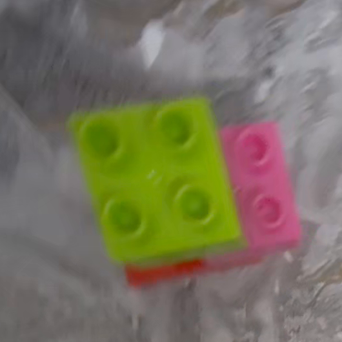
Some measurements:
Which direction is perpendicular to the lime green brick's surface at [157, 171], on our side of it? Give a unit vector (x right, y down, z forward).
(-0.19, -0.28, -0.94)
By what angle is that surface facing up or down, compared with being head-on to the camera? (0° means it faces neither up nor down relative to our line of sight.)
16° up.
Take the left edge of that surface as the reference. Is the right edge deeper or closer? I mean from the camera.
Closer.
